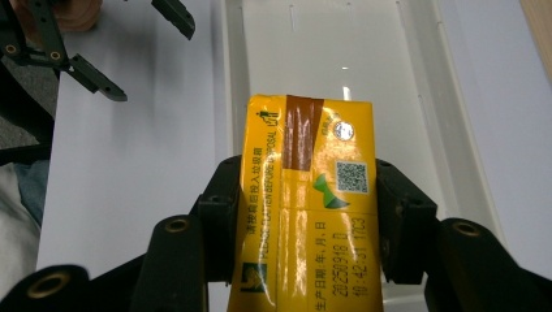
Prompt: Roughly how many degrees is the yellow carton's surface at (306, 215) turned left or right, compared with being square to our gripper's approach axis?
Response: Left by 1°.

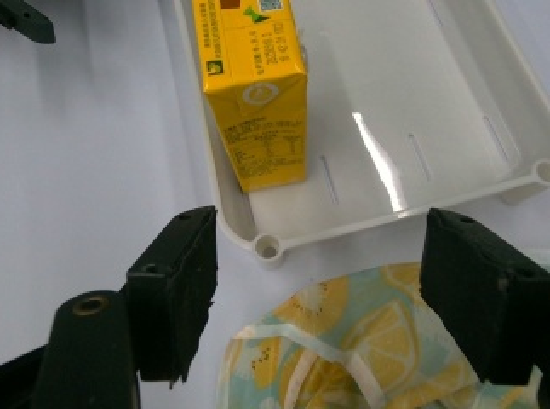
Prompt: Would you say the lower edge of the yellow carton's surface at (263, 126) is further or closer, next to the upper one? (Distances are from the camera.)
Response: Further.

